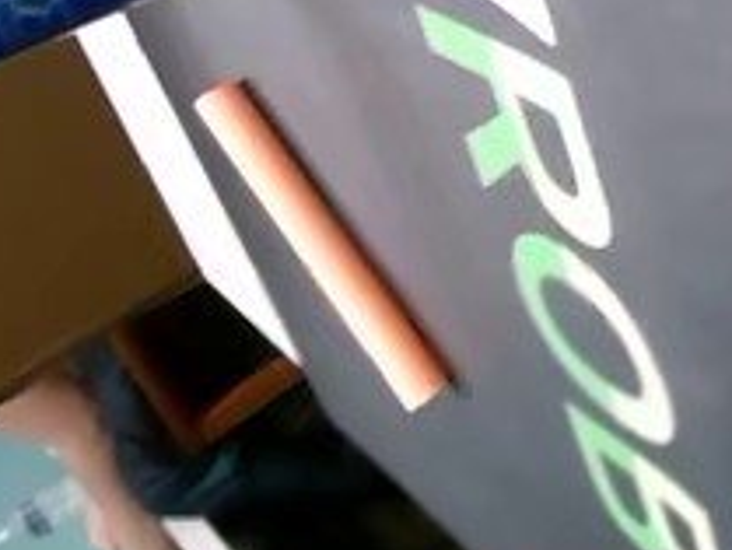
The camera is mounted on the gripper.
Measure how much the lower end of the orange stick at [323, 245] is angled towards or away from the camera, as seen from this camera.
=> towards by 6 degrees
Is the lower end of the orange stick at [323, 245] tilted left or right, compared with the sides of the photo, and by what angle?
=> right by 35 degrees
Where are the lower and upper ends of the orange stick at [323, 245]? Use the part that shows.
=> [430, 399] and [213, 89]
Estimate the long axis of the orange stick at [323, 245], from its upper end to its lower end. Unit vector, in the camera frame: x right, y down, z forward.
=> x=0.56, y=0.82, z=-0.07
